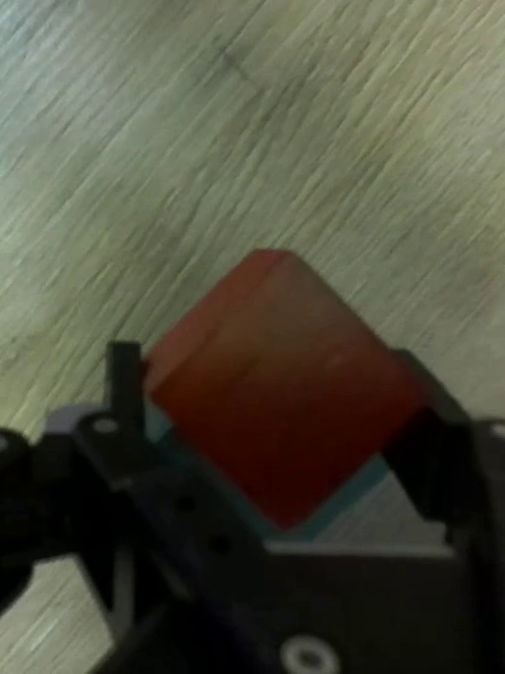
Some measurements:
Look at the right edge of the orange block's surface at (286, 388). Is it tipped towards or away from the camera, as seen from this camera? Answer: Away from the camera
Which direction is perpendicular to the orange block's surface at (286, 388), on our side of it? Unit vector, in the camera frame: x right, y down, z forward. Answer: (0.19, 0.02, -0.98)
